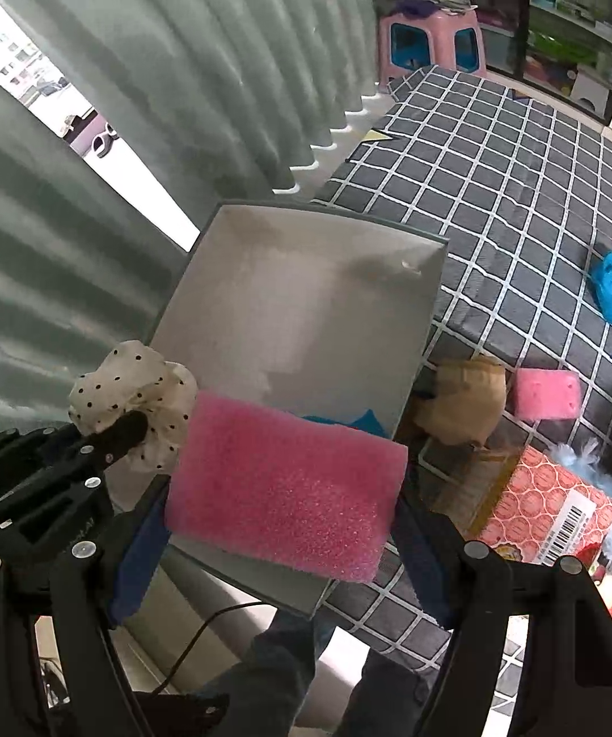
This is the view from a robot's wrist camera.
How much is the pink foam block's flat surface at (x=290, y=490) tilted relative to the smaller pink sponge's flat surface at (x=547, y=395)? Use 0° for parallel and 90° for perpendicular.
17 deg
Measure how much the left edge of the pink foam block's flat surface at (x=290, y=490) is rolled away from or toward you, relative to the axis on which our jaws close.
away by 2 deg
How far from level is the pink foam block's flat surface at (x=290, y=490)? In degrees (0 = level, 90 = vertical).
14 deg
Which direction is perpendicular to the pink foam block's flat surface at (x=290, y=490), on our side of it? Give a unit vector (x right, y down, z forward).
x=0.03, y=-0.27, z=-0.96
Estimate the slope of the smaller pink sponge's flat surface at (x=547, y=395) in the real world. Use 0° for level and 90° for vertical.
5 deg
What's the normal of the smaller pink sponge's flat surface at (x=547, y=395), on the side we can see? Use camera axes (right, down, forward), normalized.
x=-0.24, y=-0.16, z=-0.96
